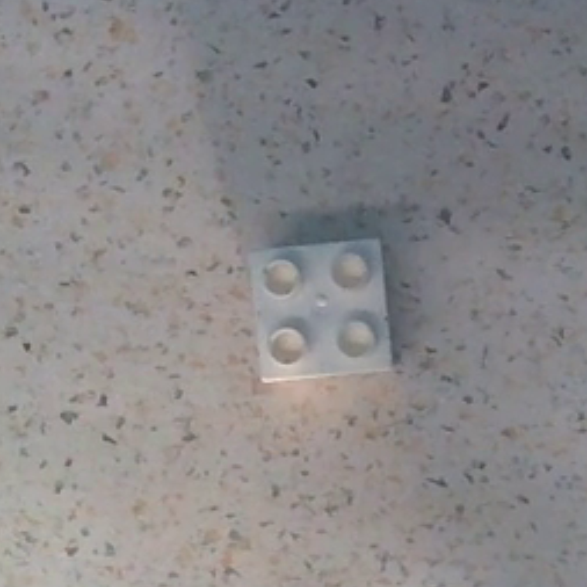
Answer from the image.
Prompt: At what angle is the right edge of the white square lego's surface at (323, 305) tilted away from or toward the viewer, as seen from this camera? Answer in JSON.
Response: {"direction": "toward", "degrees": 7}

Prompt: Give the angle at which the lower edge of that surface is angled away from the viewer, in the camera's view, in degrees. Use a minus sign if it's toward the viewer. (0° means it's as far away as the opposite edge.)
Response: -4

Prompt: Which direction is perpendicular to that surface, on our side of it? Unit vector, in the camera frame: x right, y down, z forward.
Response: x=-0.15, y=-0.08, z=-0.99

